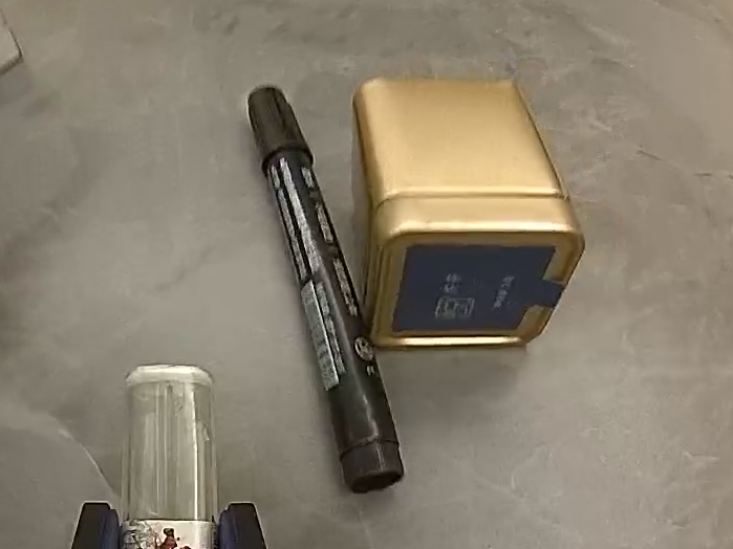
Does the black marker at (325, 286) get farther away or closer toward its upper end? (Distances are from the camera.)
Farther away
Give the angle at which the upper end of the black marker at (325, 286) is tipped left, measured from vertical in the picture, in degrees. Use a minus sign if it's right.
16
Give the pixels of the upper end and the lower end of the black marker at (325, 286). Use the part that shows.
(262, 86) and (376, 489)
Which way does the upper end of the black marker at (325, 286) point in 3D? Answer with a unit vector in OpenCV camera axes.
[-0.26, -0.79, 0.56]
